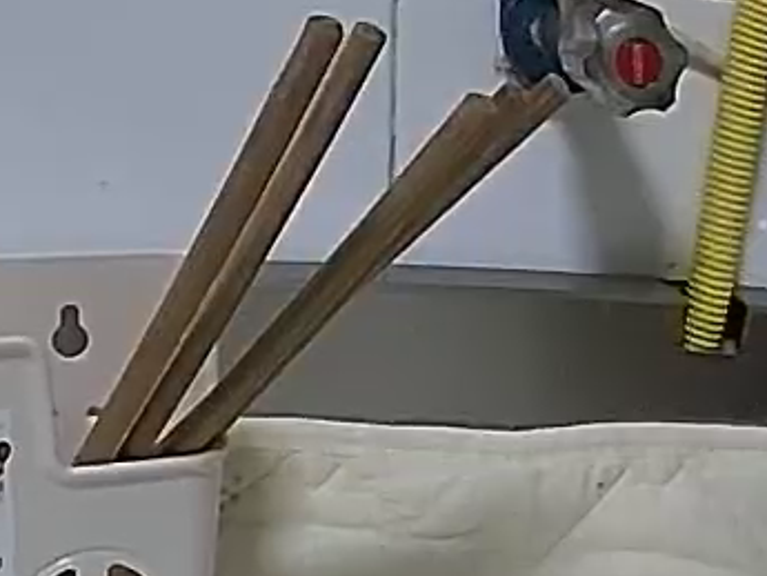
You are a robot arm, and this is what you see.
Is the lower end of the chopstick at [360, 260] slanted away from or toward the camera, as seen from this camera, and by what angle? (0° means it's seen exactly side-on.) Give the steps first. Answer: Ends: lower [171, 456]; upper [545, 65]
Axis, upper to lower (right, down, forward): (-0.65, 0.64, 0.41)
Result: Away from the camera by 25 degrees
